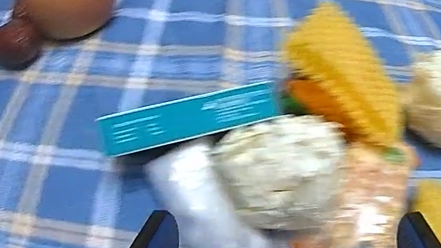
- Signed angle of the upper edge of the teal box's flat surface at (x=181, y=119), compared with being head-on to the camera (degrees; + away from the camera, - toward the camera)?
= 5
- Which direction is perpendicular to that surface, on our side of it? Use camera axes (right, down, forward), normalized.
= x=0.18, y=-0.08, z=-0.98
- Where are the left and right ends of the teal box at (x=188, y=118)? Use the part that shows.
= (x=101, y=140) and (x=276, y=96)
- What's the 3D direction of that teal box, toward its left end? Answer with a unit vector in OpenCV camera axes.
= x=-0.95, y=0.24, z=-0.19
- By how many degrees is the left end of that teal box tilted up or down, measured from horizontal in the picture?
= Down by 14 degrees
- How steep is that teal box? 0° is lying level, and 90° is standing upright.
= 2 degrees
